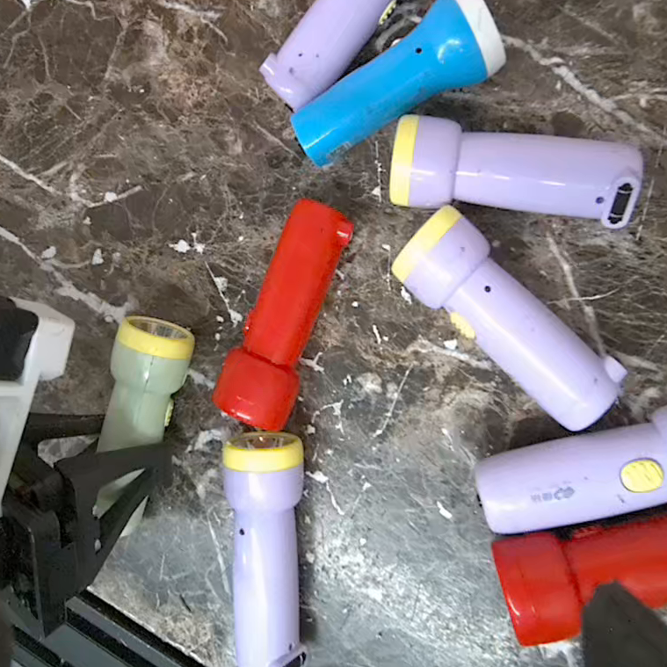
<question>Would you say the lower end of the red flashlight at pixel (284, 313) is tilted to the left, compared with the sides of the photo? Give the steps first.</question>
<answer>Ends: lower (244, 424); upper (323, 204)
Result: yes</answer>
